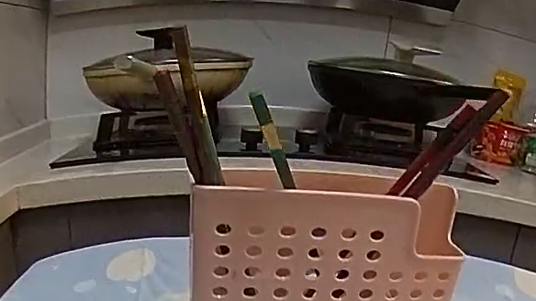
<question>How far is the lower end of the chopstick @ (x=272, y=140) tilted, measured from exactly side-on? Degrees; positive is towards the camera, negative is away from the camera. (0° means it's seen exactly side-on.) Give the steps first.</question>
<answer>Ends: lower (x=290, y=190); upper (x=254, y=91)
Axis, upper to lower (right, down, forward): x=0.29, y=0.81, z=0.52
Result: -31</answer>
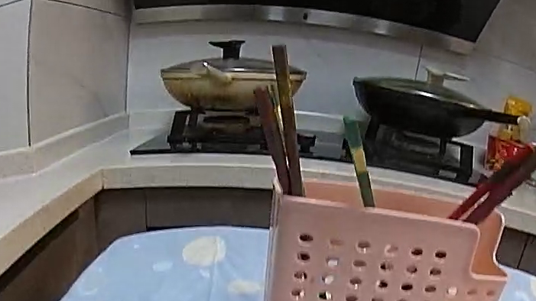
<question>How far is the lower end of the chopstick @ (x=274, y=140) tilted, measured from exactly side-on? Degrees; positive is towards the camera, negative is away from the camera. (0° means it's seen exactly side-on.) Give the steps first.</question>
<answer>Ends: lower (x=287, y=194); upper (x=259, y=87)
Axis, upper to lower (right, down, forward): x=0.24, y=0.90, z=0.37
Result: -21</answer>
